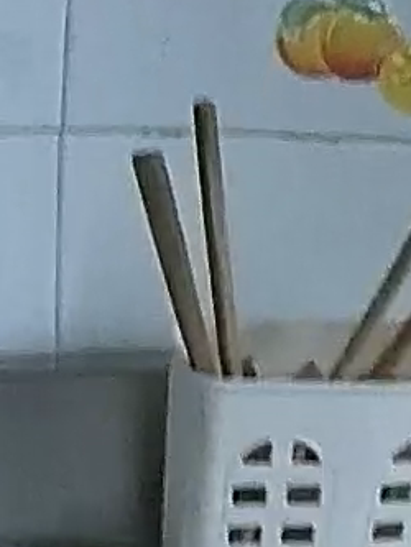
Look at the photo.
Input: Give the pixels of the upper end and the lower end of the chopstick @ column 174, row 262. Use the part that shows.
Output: column 144, row 148 and column 205, row 375
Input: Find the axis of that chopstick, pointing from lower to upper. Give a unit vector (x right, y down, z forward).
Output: [-0.19, -0.78, -0.60]
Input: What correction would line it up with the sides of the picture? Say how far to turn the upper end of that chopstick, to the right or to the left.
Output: Turn it to the right by 15 deg.
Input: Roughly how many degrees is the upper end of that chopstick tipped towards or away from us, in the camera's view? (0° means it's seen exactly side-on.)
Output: Towards us by 36 deg.
